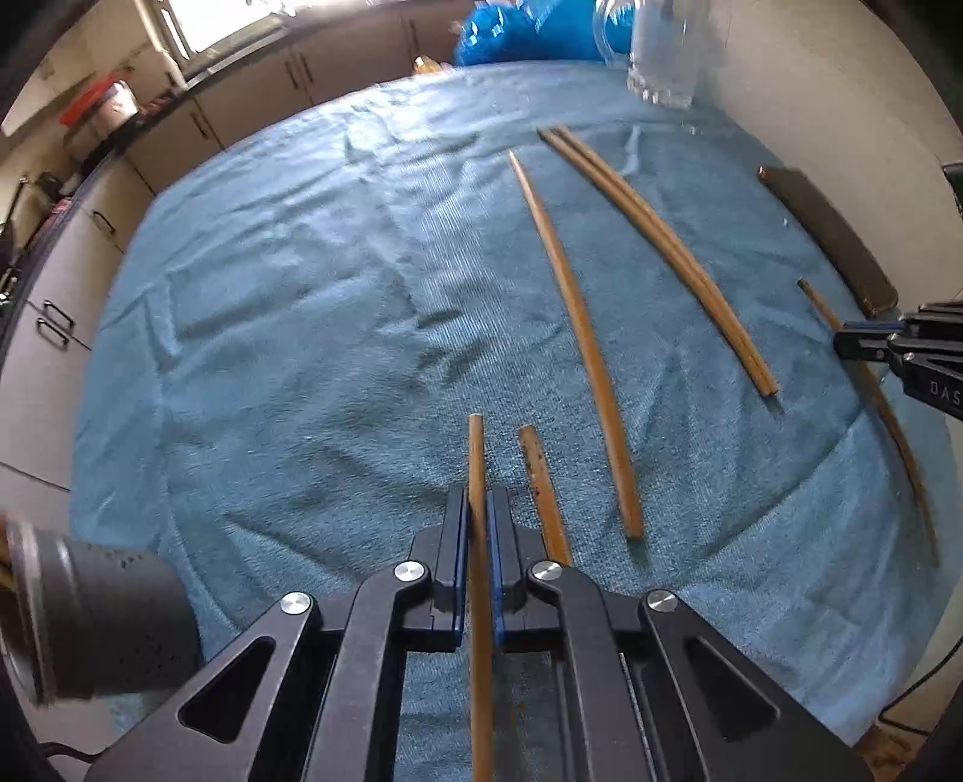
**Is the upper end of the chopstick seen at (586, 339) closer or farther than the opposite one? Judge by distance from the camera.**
Farther

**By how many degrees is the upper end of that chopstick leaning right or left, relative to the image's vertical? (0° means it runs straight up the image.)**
18° left

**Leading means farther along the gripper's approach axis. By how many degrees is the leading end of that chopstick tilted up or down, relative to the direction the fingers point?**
52° up

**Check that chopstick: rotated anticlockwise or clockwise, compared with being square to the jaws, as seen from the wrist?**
Anticlockwise

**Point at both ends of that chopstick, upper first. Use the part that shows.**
(511, 150) and (636, 537)

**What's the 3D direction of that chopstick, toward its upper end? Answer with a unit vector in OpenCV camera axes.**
(-0.15, -0.90, 0.41)

